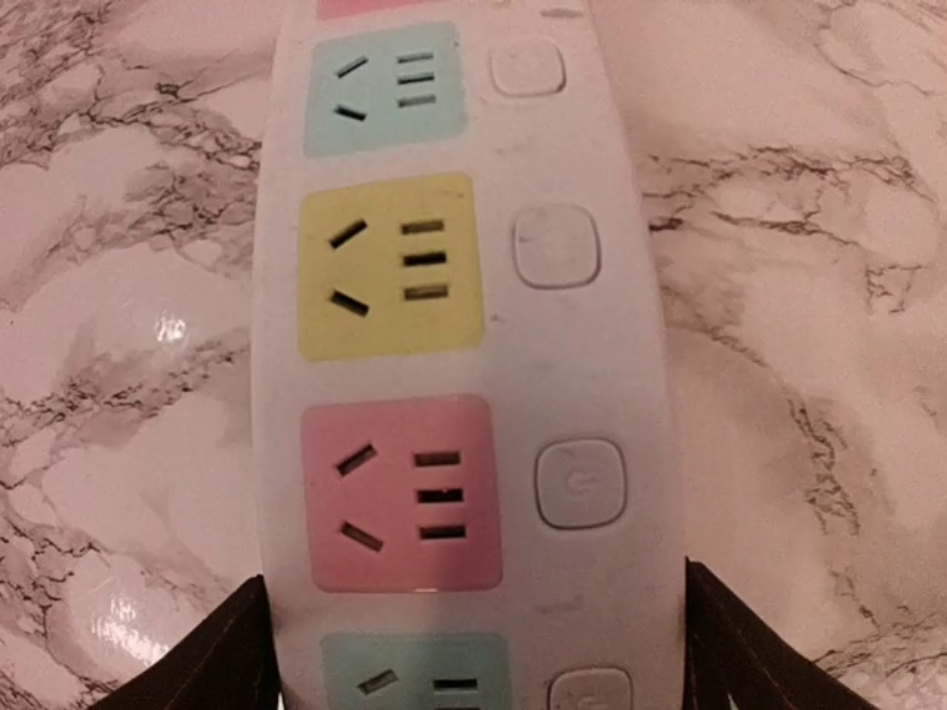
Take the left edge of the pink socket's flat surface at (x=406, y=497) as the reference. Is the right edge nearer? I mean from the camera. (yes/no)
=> yes
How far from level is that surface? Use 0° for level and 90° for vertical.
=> 1 deg
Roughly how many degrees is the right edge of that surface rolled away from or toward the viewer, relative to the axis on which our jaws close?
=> 6 deg toward
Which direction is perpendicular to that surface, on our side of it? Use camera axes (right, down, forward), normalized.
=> [-0.08, -0.15, -0.98]
